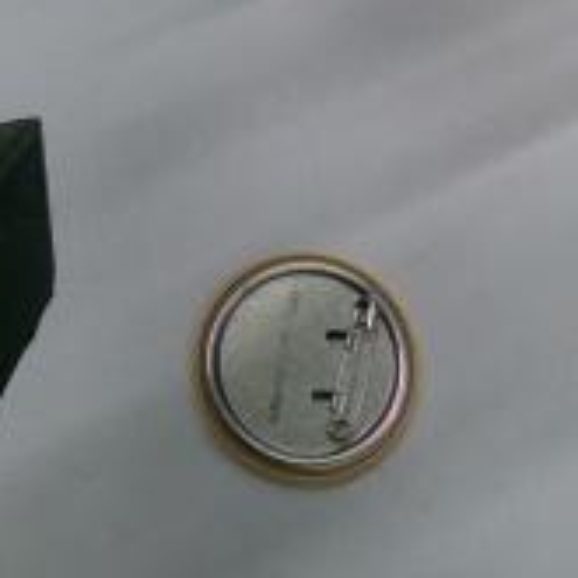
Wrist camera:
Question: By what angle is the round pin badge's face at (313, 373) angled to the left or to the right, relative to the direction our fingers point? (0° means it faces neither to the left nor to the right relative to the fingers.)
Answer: 6° to the right.

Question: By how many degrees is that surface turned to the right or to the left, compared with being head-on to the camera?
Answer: 6° to the right.

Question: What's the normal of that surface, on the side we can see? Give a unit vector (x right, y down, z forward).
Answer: (0.08, -0.23, -0.97)

